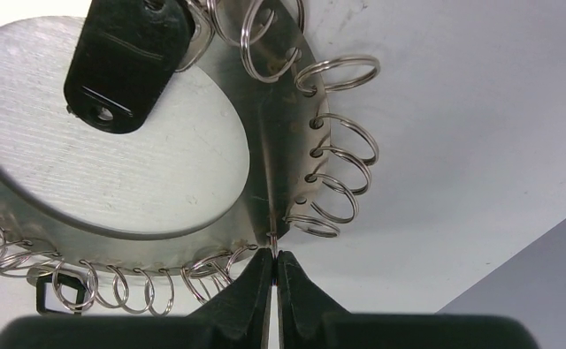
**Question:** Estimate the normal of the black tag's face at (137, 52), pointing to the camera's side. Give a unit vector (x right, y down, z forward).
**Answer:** (0.04, 0.69, -0.72)

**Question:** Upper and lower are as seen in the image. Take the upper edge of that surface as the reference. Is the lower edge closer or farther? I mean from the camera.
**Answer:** farther

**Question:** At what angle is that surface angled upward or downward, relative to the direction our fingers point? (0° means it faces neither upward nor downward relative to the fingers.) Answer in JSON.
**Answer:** {"direction": "none", "degrees": 0}

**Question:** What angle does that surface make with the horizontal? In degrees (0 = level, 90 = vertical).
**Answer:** 3 degrees

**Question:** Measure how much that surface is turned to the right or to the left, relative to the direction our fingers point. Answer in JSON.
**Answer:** {"direction": "right", "degrees": 2}

